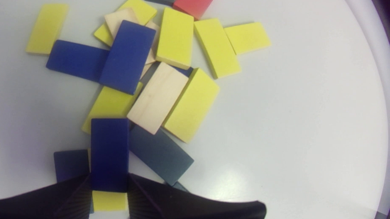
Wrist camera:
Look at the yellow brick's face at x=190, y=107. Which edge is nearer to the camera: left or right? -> Left.
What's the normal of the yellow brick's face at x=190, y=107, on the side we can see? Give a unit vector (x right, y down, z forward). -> (0.47, 0.04, -0.88)
